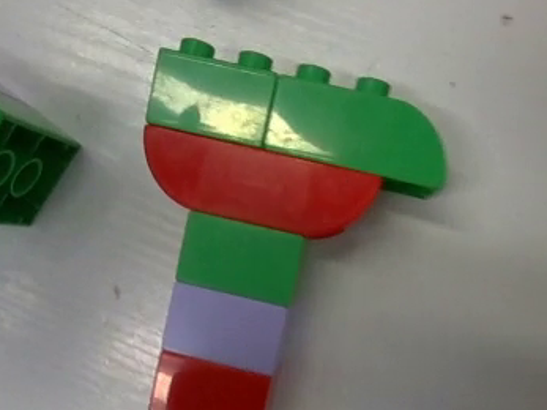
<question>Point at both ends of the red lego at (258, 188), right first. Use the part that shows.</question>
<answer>(375, 212) and (139, 163)</answer>
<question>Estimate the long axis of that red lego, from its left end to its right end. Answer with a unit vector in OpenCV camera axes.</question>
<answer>[0.98, 0.20, -0.09]</answer>
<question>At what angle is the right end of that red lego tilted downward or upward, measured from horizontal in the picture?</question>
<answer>Down by 12°.</answer>
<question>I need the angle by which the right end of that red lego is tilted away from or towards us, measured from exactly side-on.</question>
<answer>Towards by 7°.</answer>
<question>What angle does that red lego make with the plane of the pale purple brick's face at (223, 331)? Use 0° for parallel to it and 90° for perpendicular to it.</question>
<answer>2°.</answer>
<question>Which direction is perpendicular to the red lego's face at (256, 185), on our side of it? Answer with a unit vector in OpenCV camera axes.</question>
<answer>[-0.08, -0.06, -1.00]</answer>
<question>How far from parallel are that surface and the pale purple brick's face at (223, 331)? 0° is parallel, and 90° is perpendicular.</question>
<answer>3°.</answer>
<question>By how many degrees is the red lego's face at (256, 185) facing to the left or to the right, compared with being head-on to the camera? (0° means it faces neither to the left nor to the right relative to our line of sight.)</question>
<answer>Left by 6°.</answer>
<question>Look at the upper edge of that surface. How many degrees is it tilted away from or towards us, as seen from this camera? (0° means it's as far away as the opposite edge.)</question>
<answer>Away by 5°.</answer>
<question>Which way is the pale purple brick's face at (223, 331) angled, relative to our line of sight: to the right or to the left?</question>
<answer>Left.</answer>
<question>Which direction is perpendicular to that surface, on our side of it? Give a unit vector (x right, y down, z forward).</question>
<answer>[-0.11, -0.09, -0.99]</answer>
